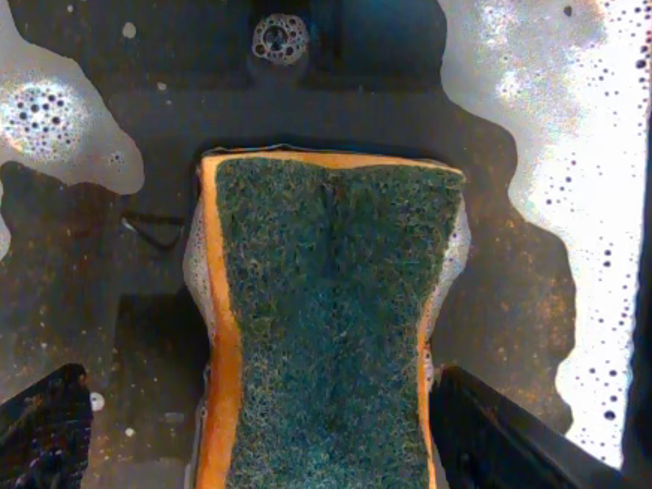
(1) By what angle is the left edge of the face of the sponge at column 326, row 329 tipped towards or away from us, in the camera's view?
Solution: towards by 10°
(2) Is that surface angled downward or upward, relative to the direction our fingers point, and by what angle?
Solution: up by 27°
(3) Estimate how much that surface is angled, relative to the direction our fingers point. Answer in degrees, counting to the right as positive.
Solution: 2
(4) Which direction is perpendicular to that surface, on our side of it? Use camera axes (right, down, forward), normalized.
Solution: [0.17, 0.03, -0.99]
